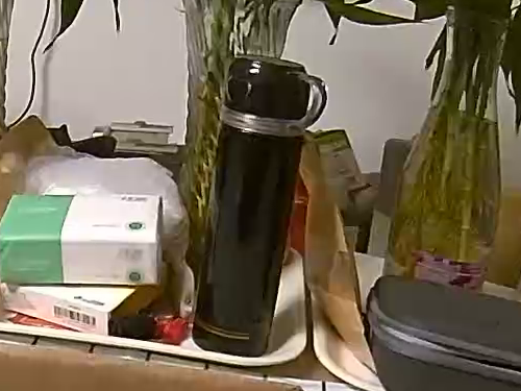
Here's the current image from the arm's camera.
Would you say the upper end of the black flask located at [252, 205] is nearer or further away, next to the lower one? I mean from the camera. nearer
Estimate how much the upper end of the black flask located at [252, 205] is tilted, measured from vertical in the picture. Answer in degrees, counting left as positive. -11
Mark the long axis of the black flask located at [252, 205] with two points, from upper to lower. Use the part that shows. [279, 58] and [222, 353]
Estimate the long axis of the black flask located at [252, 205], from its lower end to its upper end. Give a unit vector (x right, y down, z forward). x=0.20, y=-0.94, z=-0.28
